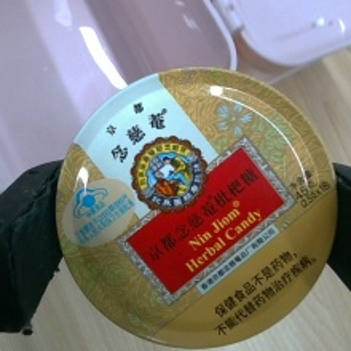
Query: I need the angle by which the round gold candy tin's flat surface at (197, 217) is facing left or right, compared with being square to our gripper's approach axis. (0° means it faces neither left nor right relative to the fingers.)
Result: 1° right
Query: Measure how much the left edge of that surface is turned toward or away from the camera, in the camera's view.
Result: 8° toward
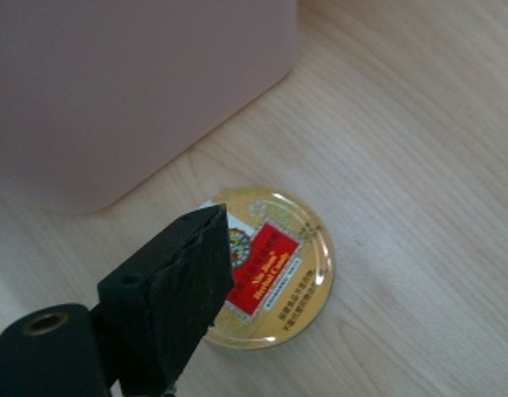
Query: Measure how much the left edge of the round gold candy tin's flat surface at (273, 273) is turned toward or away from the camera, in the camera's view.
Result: 7° away
